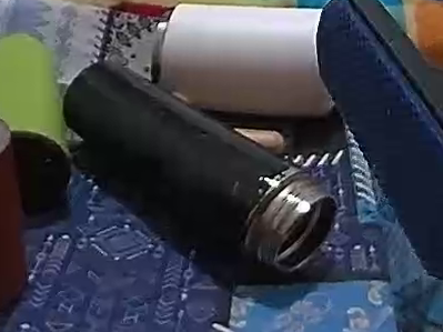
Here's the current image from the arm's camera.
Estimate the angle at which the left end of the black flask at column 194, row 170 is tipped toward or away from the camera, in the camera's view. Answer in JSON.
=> {"direction": "away", "degrees": 38}
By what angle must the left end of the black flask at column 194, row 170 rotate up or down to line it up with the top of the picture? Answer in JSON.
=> {"turn": "down", "degrees": 33}
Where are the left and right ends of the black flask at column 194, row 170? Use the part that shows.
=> column 69, row 85 and column 322, row 247
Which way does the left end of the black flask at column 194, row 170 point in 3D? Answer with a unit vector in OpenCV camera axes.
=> (-0.69, -0.45, 0.56)
